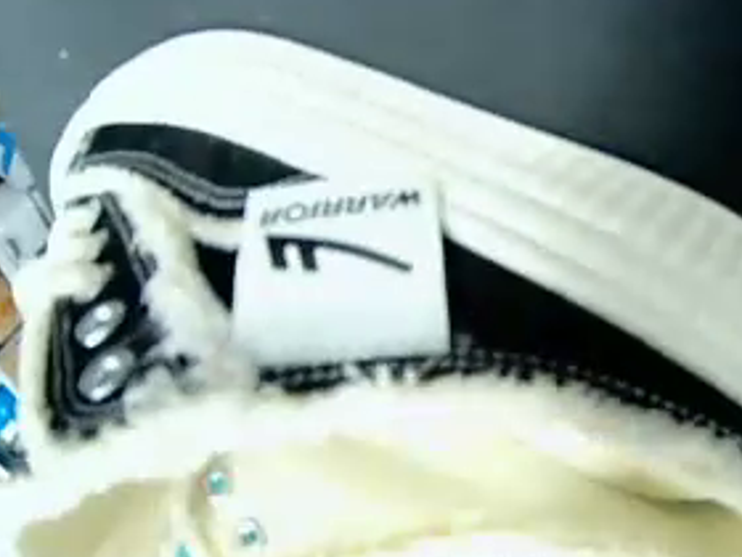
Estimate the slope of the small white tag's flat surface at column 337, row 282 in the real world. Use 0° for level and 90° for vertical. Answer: 73°.
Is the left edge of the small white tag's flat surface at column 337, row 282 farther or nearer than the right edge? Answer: Farther.
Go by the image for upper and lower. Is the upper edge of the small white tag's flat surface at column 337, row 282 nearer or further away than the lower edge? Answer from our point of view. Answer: Further away.
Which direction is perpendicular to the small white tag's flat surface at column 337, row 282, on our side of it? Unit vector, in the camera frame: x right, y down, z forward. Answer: x=-0.18, y=-0.42, z=-0.89
